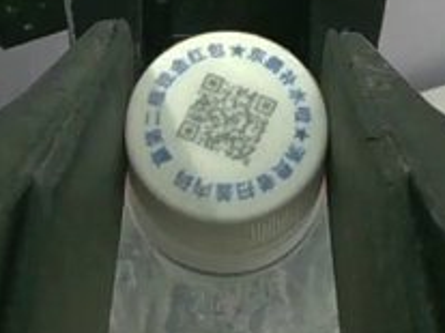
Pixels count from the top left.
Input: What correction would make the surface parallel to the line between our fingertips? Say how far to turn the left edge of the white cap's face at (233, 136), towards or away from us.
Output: turn it towards us by 2 deg
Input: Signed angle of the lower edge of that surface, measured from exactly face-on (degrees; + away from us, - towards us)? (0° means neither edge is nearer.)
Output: -18
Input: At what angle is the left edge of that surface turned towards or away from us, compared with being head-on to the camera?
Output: away from us by 2 deg
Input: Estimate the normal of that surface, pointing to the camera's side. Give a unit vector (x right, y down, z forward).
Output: x=-0.05, y=-0.29, z=-0.96
